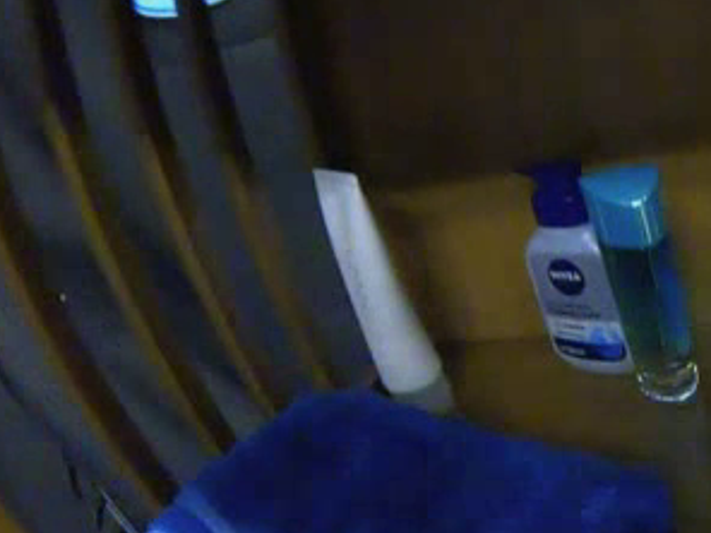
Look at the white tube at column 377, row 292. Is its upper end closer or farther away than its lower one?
closer
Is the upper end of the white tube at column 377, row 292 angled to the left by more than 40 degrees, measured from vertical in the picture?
no
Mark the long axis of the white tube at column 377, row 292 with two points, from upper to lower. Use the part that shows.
column 331, row 167 and column 432, row 414
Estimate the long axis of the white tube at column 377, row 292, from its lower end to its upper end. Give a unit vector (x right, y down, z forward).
[-0.33, -0.86, -0.39]
